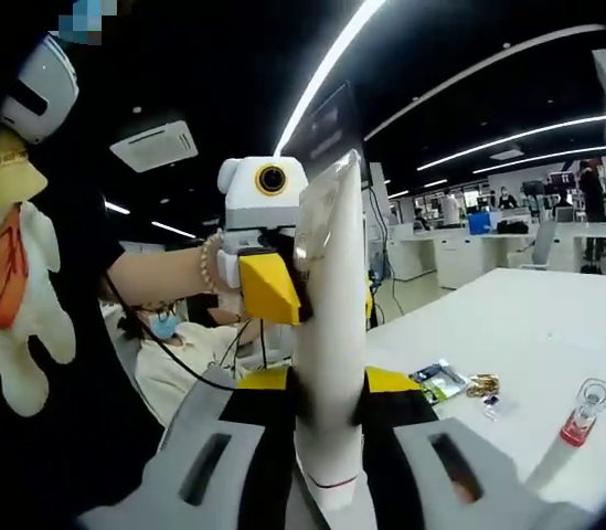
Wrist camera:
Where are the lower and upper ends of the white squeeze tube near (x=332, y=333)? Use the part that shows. (x=326, y=509) and (x=337, y=151)
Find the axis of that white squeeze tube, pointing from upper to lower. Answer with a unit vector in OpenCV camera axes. x=-0.03, y=1.00, z=-0.01
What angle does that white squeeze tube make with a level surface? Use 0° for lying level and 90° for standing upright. 75 degrees
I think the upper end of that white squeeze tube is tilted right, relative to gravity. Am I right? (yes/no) yes
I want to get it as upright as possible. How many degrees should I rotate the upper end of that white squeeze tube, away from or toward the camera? turn it toward the camera by 8 degrees
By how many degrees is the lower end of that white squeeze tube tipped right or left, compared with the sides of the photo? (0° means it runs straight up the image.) left by 2 degrees
